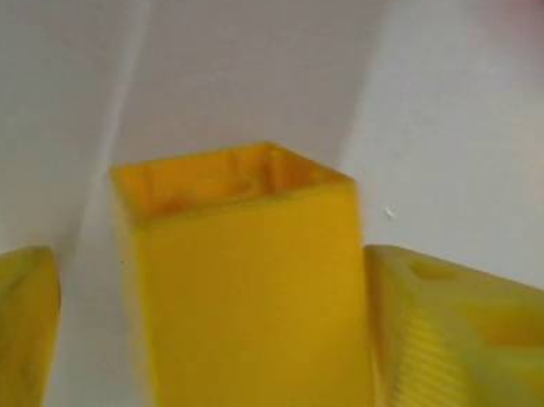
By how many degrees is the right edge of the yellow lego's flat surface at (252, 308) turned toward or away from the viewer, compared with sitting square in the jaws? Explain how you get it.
Normal (right, down, forward): x=0.37, y=0.21, z=-0.91
Line between the fingertips: x=0.99, y=-0.03, z=0.11
Result: 15° away from the viewer.

